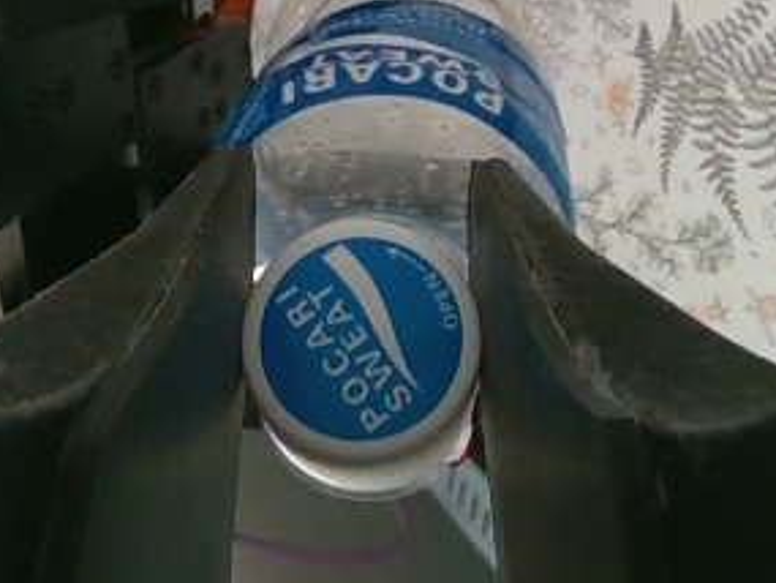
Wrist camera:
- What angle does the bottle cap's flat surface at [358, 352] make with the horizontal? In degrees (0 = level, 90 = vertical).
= 59°
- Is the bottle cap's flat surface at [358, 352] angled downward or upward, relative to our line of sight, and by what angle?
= Down by 4°
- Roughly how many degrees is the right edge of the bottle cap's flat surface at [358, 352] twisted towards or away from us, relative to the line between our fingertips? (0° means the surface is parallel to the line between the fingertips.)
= 0°
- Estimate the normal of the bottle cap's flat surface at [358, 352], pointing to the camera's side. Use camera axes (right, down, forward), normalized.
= [0.01, 0.02, -1.00]
